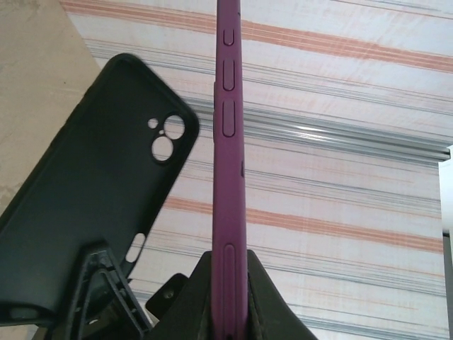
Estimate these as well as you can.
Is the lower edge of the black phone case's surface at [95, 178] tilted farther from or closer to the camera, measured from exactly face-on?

Farther from the camera

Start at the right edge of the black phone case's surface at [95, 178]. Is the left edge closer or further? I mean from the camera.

Closer

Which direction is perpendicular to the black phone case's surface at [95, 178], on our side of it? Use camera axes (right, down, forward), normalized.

x=0.77, y=0.17, z=-0.62

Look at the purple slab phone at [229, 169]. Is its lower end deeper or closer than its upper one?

Closer

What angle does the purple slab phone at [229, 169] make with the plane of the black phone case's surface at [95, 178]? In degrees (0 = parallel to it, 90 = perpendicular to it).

19°

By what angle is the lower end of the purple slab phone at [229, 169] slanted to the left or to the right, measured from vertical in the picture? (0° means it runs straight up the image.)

0°

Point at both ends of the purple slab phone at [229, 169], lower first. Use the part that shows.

[229, 339] and [229, 0]

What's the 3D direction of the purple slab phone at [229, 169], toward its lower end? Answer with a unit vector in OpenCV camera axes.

x=0.00, y=0.96, z=-0.27

